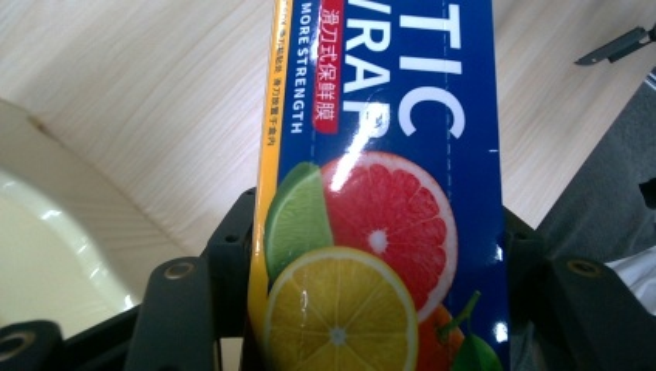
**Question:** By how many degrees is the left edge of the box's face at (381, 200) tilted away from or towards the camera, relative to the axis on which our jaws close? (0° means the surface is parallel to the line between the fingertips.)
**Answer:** towards by 3 degrees

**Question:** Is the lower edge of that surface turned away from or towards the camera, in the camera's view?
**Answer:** towards

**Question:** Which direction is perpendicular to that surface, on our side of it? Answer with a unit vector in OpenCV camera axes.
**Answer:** x=0.05, y=-0.20, z=-0.98

